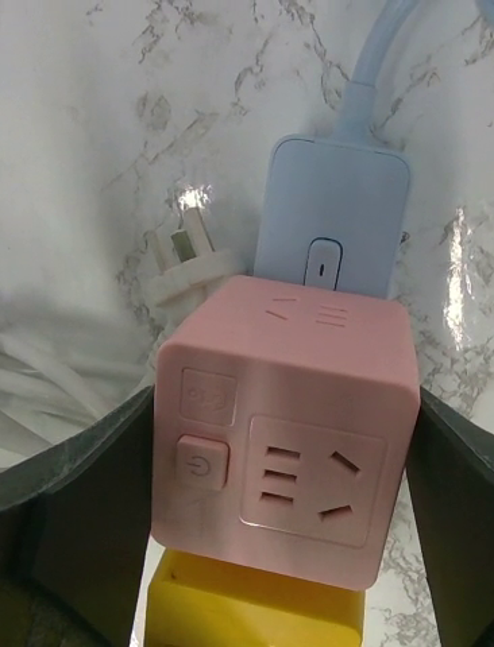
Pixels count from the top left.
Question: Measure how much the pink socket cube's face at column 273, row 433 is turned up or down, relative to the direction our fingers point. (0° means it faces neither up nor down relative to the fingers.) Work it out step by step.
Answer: Normal (right, down, forward): x=-0.19, y=0.26, z=-0.95
Fingers: x=0.04, y=-0.76, z=0.65
Result: 34° up

